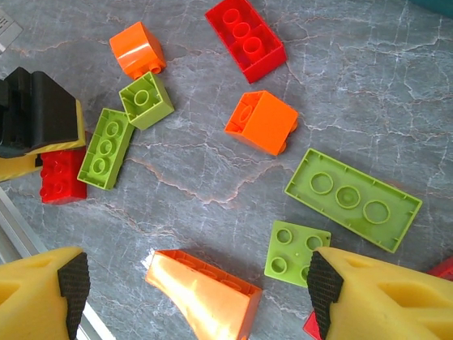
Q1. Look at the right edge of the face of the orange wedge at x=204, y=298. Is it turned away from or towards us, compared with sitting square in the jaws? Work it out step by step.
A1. Normal (right, down, forward): x=-0.33, y=-0.18, z=-0.93
Line between the fingertips: x=1.00, y=-0.01, z=0.09
Result: Towards

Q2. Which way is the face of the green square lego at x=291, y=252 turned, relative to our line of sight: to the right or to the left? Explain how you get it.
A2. Normal (right, down, forward): x=-0.34, y=-0.23, z=-0.91
Result: Left

